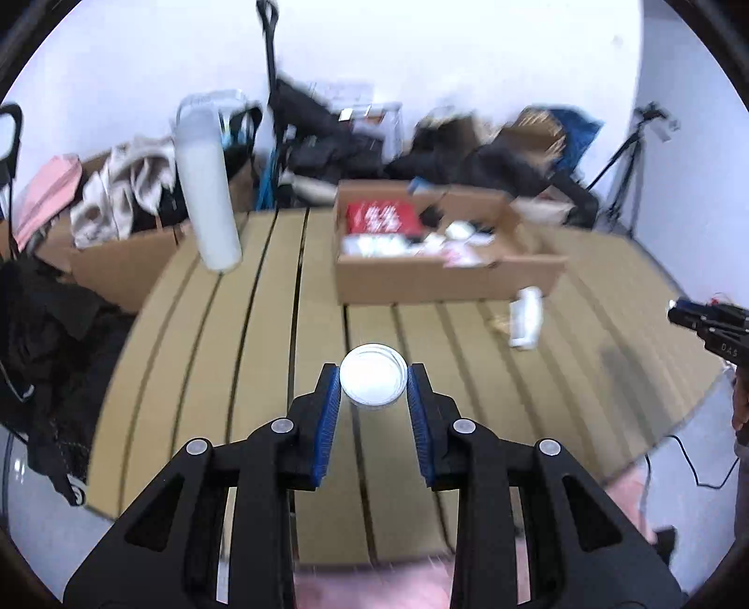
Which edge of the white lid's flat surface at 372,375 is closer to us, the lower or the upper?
lower
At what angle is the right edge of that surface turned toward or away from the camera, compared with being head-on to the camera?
1 deg away
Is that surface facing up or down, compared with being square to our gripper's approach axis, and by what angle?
42 deg up
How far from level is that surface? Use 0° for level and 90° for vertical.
19 deg
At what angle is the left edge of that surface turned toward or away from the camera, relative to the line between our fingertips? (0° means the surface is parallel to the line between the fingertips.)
0 deg
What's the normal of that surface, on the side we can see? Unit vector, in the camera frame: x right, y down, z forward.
x=0.02, y=-0.44, z=-0.90
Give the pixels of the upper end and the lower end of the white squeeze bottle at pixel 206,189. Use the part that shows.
194,107 and 228,270
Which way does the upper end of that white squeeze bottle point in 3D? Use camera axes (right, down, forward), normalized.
x=0.08, y=-0.69, z=-0.72
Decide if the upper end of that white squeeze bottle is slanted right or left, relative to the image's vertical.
left
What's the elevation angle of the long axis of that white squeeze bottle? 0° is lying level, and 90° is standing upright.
89 deg
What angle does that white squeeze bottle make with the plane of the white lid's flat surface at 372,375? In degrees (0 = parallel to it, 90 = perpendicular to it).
72 deg
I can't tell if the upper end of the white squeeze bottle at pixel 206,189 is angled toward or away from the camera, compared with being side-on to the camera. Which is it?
toward
